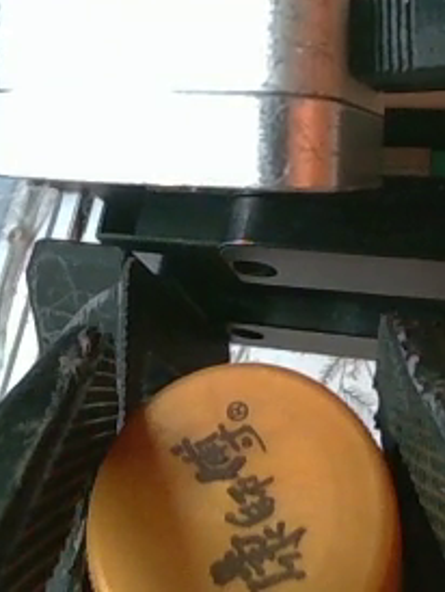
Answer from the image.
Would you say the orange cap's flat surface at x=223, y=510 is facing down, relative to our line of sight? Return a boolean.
false
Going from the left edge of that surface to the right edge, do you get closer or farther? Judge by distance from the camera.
closer
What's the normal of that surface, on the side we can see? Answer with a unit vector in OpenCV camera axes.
(-0.18, -0.52, -0.84)
